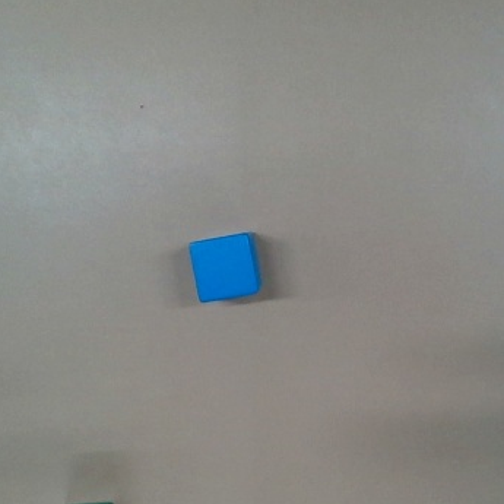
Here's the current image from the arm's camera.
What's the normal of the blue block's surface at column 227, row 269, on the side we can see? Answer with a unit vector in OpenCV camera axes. x=-0.06, y=0.03, z=-1.00
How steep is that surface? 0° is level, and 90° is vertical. 3°
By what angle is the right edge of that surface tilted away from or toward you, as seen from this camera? toward me by 6°
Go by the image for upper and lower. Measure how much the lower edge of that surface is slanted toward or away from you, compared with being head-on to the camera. away from me by 4°
